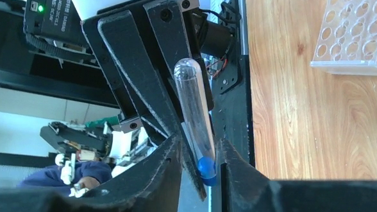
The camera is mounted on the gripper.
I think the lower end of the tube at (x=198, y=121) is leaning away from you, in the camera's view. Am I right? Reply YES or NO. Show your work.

Ends: lower (x=211, y=186); upper (x=185, y=58)
Axis, upper to lower (right, down, forward): x=0.16, y=0.72, z=0.67
Result: YES

